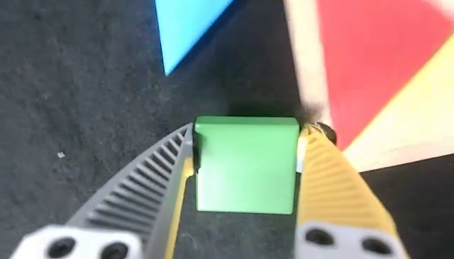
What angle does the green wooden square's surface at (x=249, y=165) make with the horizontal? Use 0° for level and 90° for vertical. 6°
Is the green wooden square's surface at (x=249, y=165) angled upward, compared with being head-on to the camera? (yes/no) No
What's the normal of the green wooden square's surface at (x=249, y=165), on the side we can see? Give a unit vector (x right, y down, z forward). [-0.02, 0.43, -0.90]
